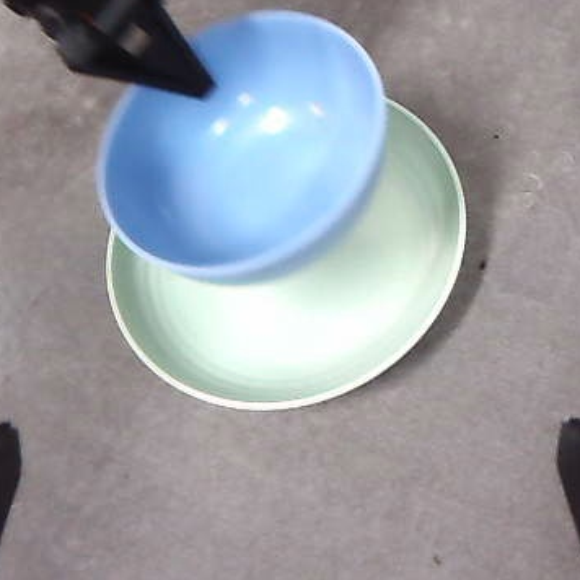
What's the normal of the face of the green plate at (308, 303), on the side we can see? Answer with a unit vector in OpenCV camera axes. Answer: [-0.20, -0.42, -0.88]
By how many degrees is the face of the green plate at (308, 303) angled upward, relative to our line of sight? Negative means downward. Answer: 24
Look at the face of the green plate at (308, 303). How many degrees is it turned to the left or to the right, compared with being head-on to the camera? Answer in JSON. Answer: {"direction": "left", "degrees": 11}
